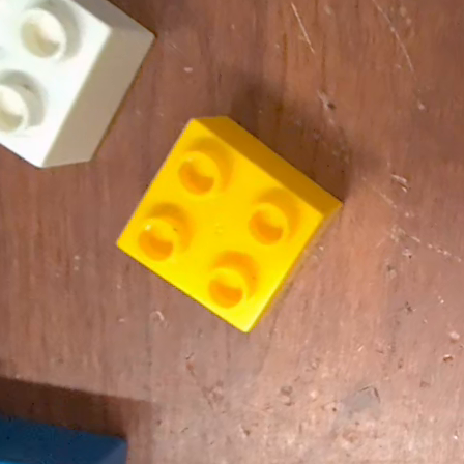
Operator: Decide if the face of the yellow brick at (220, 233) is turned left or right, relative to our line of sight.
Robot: Left.
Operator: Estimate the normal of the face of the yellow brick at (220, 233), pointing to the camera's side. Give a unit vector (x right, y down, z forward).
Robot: [-0.33, 0.12, -0.94]
